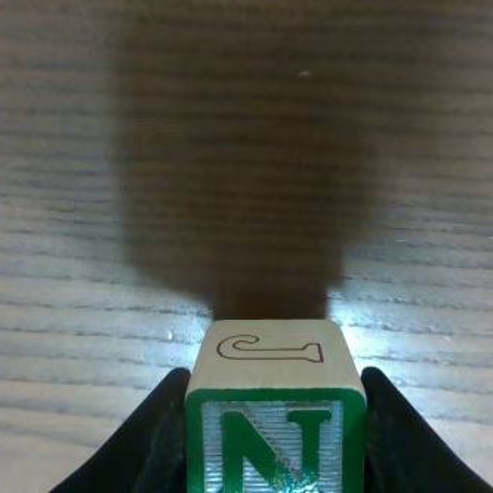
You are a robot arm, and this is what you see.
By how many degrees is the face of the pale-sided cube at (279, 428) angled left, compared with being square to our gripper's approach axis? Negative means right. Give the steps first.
Normal (right, down, forward): (-0.06, 0.17, -0.98)
Fingers: (0.04, -0.48, 0.88)
Result: 1

